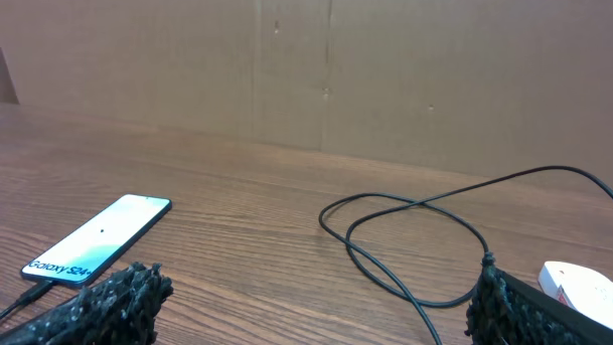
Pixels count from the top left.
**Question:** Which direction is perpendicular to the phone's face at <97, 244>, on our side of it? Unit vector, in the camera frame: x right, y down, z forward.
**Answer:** [0.01, -0.89, -0.46]

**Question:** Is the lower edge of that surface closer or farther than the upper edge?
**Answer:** closer

